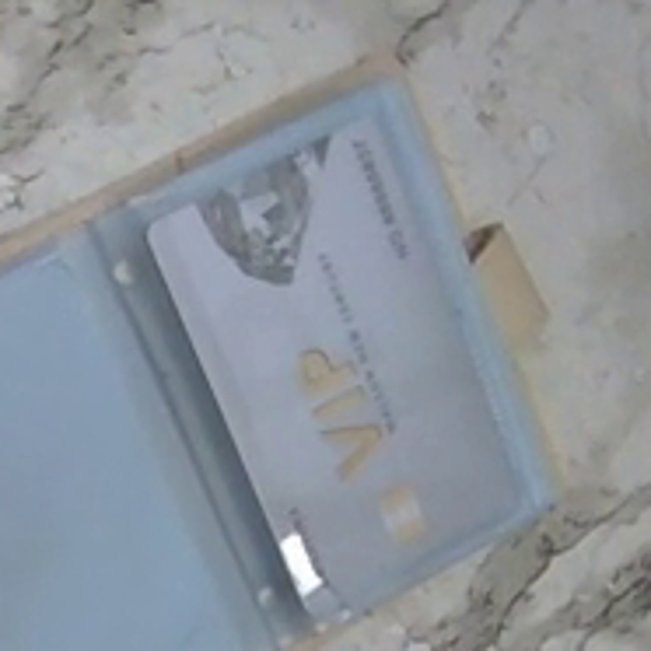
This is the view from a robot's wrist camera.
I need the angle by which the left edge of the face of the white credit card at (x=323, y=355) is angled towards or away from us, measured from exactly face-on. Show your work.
Normal (right, down, forward): [0.45, -0.11, -0.88]
Result: 27° towards us.
